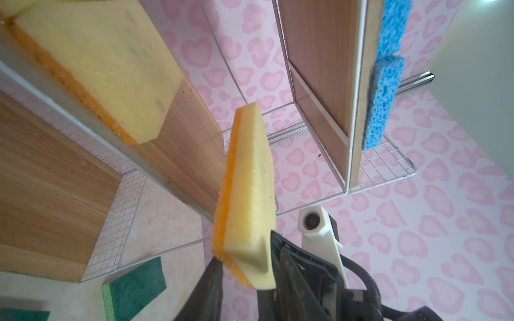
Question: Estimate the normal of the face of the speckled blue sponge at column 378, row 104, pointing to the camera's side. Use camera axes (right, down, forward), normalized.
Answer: (0.19, 0.75, -0.64)

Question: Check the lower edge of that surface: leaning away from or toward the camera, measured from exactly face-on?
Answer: away

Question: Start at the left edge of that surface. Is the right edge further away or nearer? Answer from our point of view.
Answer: further away

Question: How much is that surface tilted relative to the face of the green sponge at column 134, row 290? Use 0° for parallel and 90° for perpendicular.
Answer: 90°

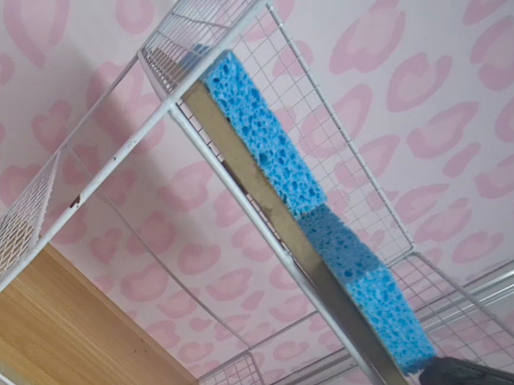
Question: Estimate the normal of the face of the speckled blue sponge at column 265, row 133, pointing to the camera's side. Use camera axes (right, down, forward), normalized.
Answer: (0.31, 0.27, -0.91)

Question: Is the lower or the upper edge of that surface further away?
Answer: lower

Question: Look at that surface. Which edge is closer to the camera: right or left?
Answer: left

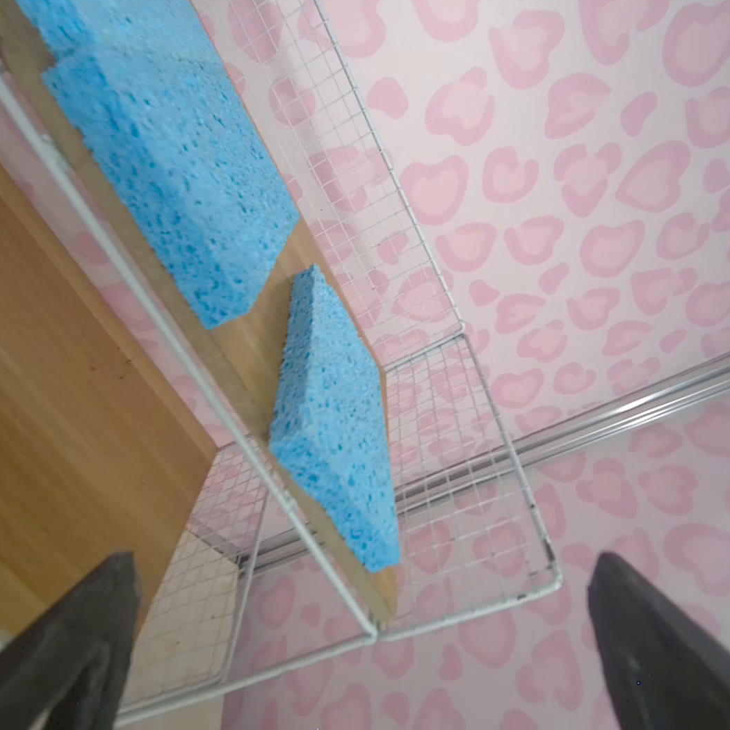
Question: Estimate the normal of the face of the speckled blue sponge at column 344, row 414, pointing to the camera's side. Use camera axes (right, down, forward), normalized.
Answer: (0.89, -0.39, -0.24)

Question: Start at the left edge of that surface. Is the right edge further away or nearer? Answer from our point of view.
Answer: further away

